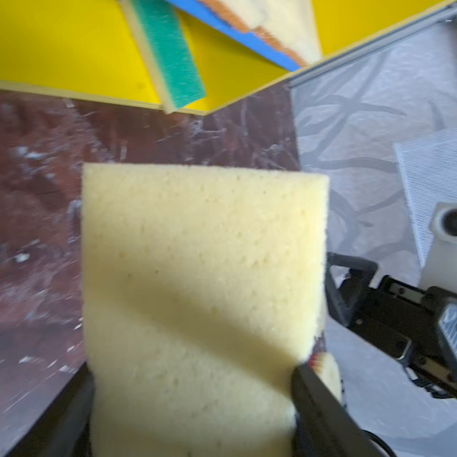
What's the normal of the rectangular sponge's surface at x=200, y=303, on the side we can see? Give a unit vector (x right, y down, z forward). [0.16, 0.17, -0.97]
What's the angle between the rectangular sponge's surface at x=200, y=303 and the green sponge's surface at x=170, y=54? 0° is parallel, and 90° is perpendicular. 49°.
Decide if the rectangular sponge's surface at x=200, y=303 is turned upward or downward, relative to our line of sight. Down.
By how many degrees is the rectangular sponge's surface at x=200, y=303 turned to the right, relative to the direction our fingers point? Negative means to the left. 2
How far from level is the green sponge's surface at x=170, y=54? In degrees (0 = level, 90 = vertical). 3°.
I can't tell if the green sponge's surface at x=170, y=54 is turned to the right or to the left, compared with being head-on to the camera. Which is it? Right.
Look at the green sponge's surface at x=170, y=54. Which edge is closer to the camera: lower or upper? Lower.
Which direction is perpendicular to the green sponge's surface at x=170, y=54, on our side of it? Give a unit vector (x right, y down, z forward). [0.83, -0.08, -0.56]
